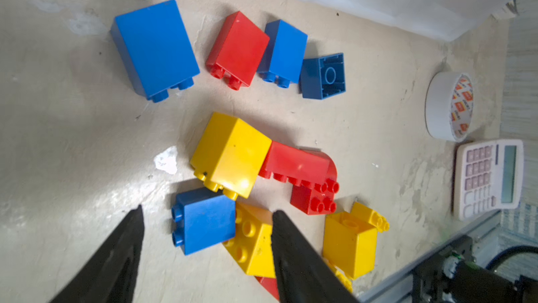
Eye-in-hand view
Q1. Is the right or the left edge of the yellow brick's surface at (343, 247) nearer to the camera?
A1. The right edge.

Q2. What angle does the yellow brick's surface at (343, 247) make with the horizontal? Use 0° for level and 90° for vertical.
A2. 89 degrees.

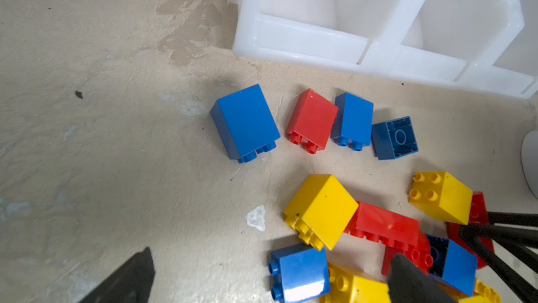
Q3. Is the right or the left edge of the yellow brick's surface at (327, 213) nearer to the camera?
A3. The left edge.

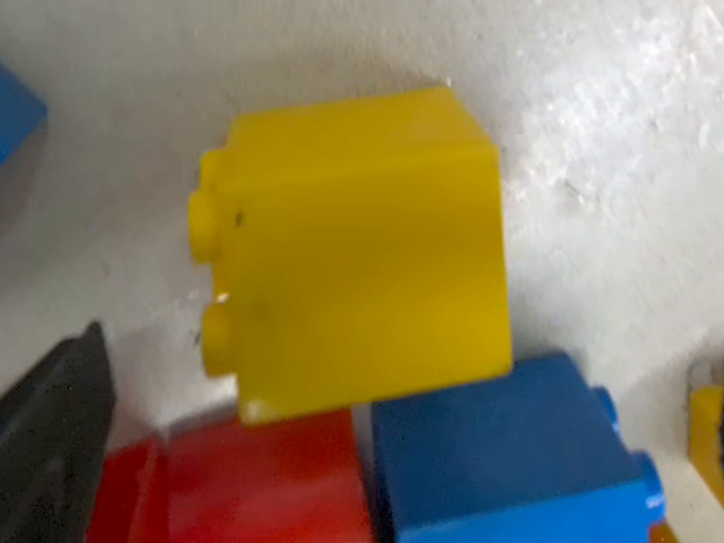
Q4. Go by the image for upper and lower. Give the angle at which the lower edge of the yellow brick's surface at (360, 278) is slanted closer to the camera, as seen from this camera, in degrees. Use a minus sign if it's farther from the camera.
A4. -27

